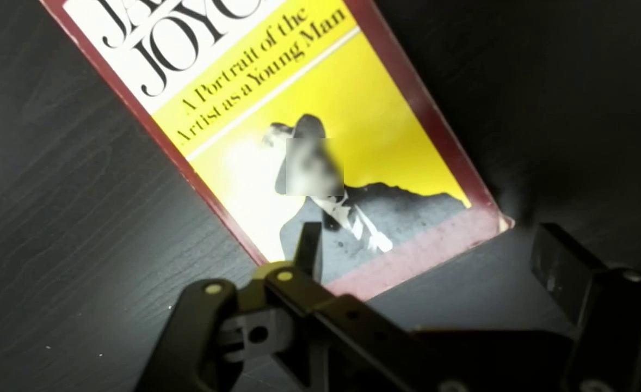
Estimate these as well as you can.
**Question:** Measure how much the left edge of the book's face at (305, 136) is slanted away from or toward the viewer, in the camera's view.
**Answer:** 14° away

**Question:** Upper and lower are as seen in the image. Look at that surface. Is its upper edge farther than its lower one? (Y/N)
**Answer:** N

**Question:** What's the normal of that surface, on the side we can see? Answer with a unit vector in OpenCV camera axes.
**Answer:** [-0.20, 0.37, -0.91]

